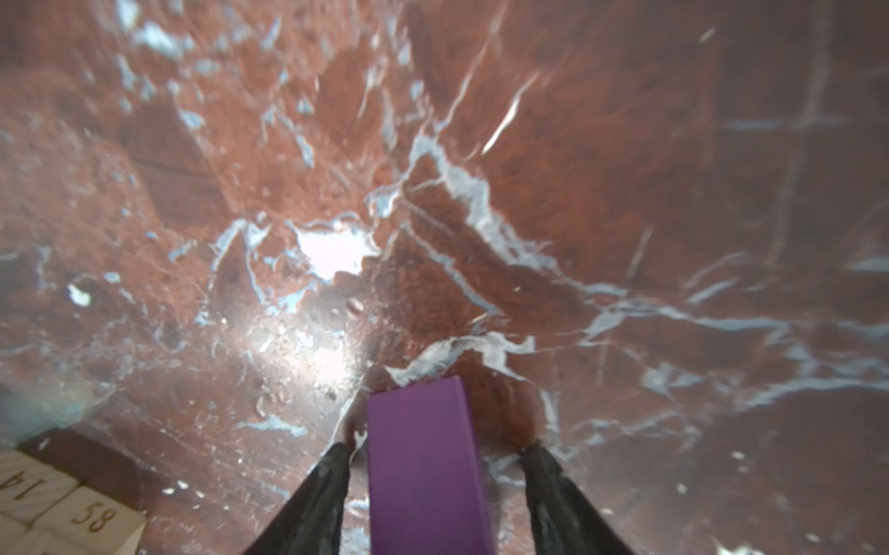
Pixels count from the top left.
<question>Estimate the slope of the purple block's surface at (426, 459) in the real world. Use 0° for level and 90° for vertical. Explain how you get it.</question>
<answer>Normal (right, down, forward): (-0.17, -0.62, -0.76)
Up: (0.00, 0.23, -0.97)
Result: 53 degrees</answer>
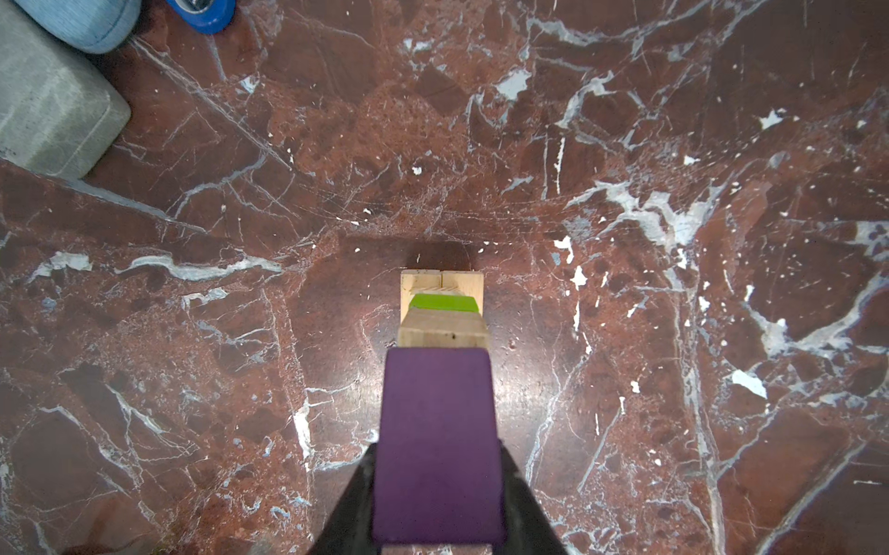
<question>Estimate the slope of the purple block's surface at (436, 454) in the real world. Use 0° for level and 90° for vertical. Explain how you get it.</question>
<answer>Normal (right, down, forward): (0.03, -0.63, -0.78)
Up: (-0.03, 0.12, -0.99)
Result: 46 degrees</answer>
